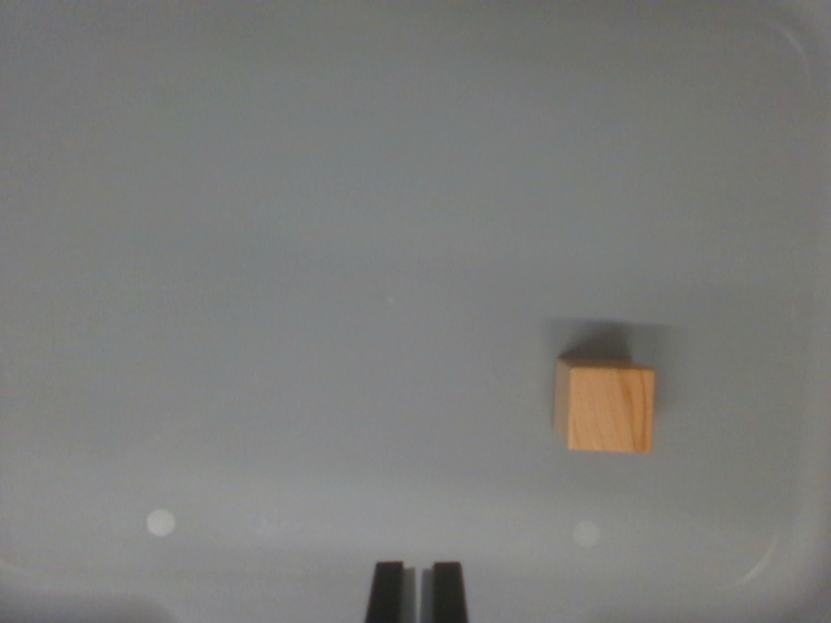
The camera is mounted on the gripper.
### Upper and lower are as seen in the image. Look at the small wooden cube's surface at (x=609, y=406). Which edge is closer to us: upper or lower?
The upper edge.

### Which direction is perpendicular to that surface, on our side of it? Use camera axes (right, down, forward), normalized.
[0.00, 0.07, -1.00]

